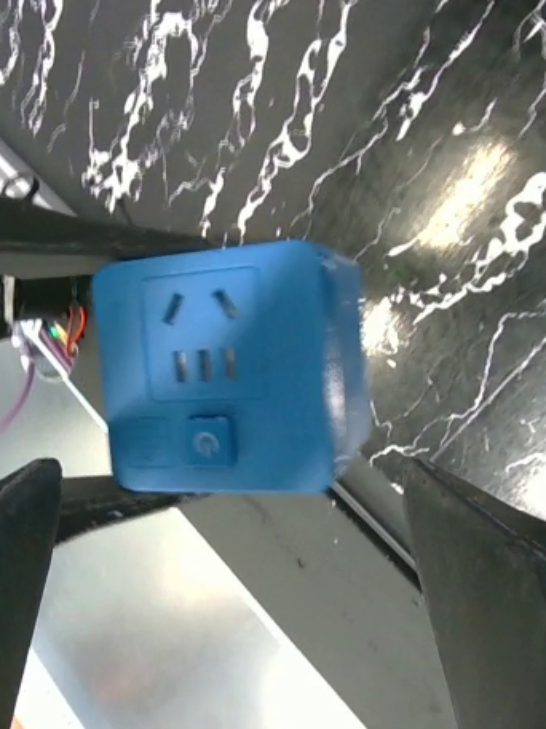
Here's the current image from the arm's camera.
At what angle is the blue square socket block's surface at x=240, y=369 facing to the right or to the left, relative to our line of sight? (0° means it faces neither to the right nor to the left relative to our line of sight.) Left by 19 deg.
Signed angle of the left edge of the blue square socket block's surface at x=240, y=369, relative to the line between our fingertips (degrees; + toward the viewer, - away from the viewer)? -19
